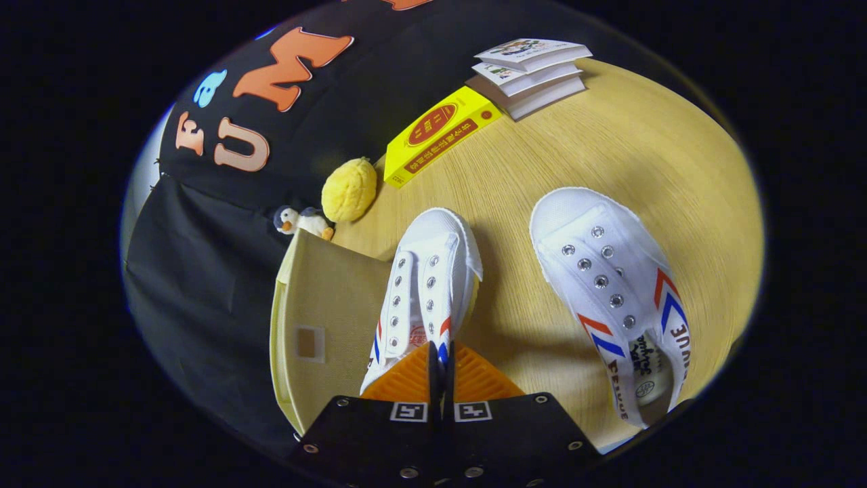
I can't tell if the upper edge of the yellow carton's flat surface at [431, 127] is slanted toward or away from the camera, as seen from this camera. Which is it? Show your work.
Normal (right, down, forward): x=-0.69, y=-0.33, z=-0.65
Result: Away from the camera
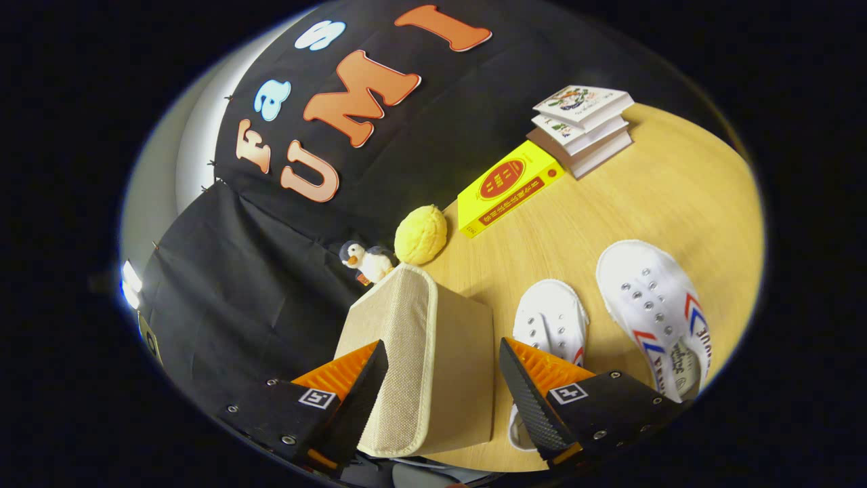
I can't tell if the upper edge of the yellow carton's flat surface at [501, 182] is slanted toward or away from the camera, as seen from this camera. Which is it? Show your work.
Normal (right, down, forward): x=-0.76, y=-0.50, z=-0.41
Result: Away from the camera
